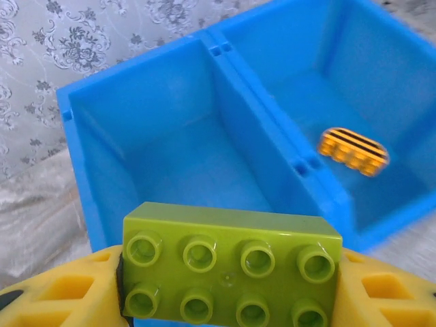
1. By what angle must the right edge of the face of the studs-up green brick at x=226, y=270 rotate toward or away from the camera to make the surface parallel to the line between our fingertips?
turn it away from the camera by 3°
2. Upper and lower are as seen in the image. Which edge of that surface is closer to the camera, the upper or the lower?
the upper edge
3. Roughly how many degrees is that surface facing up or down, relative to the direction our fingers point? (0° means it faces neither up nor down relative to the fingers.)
up by 21°
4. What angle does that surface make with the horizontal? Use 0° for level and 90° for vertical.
30°
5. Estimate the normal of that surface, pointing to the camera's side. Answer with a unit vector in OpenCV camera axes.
x=-0.08, y=0.08, z=-0.99
